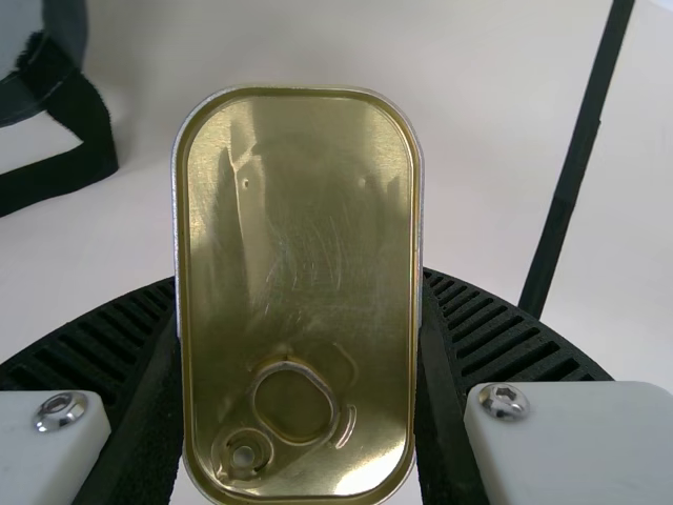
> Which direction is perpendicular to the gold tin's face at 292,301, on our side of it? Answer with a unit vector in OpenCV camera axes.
x=0.06, y=0.04, z=-1.00
